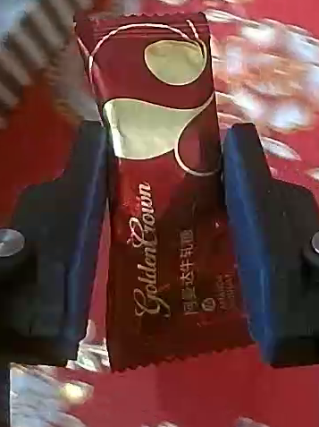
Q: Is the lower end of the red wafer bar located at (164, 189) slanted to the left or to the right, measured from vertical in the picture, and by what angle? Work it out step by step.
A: Ends: lower (182, 364); upper (146, 12)
Result: to the right by 6 degrees
